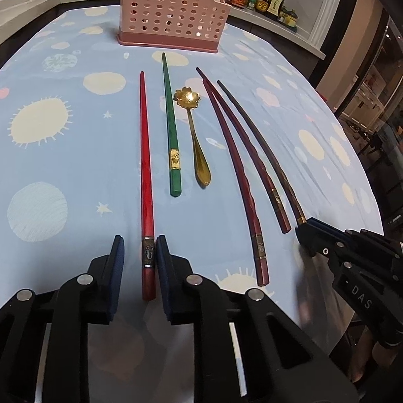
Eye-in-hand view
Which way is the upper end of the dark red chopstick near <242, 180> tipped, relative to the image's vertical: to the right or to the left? to the left
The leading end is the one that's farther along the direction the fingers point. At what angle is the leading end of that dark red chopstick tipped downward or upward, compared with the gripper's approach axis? 46° upward
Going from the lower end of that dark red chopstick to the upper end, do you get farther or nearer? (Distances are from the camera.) farther
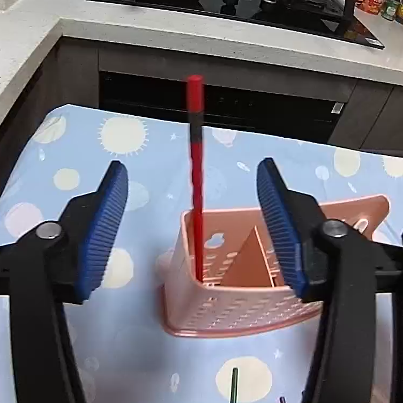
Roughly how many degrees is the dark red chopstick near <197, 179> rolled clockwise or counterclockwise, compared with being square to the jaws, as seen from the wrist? 2° counterclockwise
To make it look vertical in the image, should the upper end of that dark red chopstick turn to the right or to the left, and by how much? turn it 1° to the right
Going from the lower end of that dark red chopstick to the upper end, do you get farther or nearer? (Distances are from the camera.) nearer
